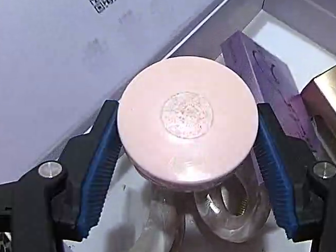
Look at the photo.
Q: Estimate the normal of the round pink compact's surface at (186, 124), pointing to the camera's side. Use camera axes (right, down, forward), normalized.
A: [-0.05, -0.35, -0.94]
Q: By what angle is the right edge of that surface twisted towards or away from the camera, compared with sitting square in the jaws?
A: Towards the camera by 1 degree.
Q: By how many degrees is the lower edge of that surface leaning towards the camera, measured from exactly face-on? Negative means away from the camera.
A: 21
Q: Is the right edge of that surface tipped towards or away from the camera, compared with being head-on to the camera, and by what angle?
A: 0 degrees.
